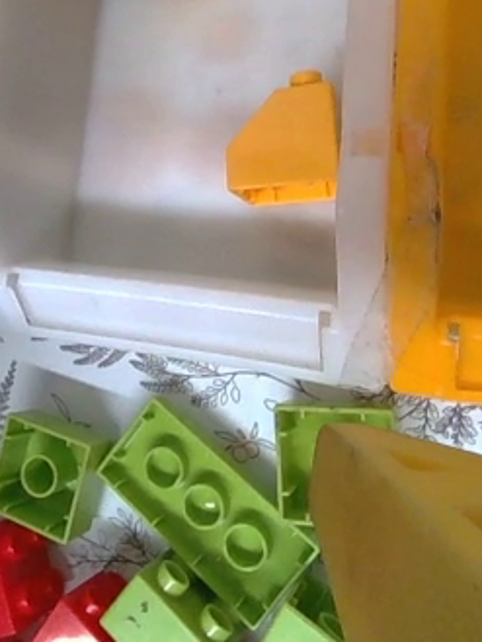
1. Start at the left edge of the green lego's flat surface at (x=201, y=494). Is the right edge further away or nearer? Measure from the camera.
nearer
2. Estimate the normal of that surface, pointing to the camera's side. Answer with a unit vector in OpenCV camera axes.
(-0.26, -0.08, -0.96)
